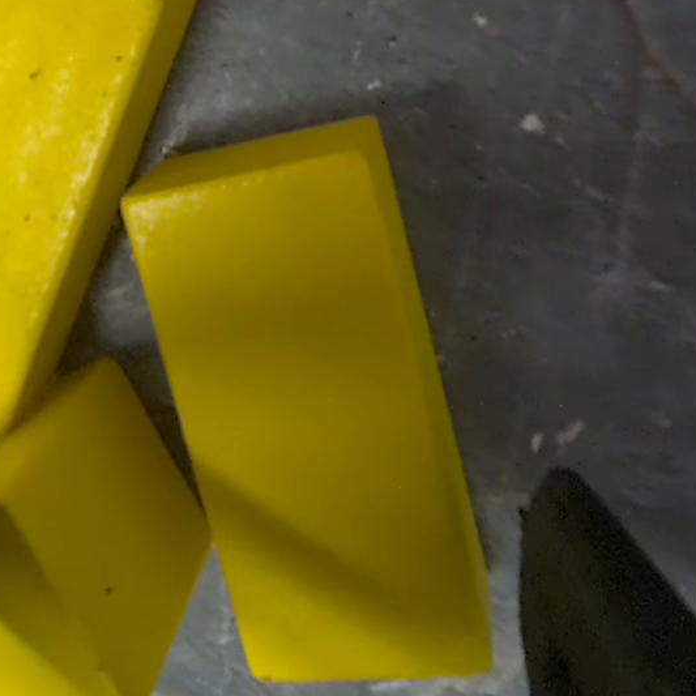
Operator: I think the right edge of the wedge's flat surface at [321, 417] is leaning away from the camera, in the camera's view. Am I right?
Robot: nope
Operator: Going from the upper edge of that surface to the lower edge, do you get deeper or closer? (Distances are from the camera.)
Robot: deeper
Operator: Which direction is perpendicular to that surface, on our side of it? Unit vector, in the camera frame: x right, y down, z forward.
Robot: [-0.13, 0.46, -0.88]
